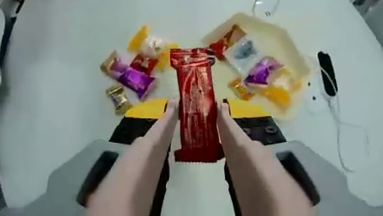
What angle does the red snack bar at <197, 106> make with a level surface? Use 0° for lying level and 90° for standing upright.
2 degrees.
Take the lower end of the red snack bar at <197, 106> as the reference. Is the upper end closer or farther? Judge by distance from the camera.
Farther.
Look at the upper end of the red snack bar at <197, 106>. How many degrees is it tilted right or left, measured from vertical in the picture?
6 degrees left.
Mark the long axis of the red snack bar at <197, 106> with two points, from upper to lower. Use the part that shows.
<191, 49> and <203, 163>
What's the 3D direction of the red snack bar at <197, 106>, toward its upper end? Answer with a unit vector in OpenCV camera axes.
(-0.07, -0.96, 0.26)
